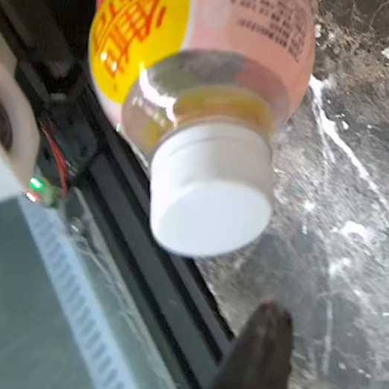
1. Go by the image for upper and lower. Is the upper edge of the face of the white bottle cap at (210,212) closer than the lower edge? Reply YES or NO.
YES
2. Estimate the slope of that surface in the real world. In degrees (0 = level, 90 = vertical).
58°
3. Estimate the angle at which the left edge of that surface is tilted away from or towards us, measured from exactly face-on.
Away by 4°
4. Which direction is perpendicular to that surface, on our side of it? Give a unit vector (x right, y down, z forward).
[-0.07, 0.77, -0.63]
